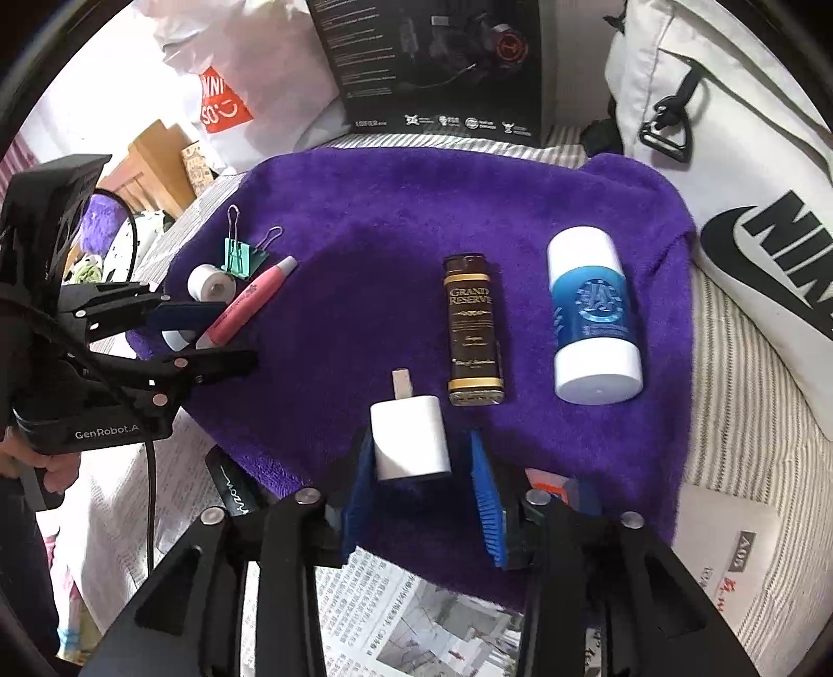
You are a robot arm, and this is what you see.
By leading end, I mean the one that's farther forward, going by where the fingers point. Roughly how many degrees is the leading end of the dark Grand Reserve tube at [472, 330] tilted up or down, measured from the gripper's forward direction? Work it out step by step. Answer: Ends: upper [464, 254]; lower [478, 406]
Axis, lower to upper (right, down, forward): [0.01, -0.87, 0.49]
Fingers: [0.02, -0.20, 0.98]
Result: 49 degrees up
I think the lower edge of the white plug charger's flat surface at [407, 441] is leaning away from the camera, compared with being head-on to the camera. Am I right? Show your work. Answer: Normal (right, down, forward): [-0.21, -0.50, -0.84]
Result: no
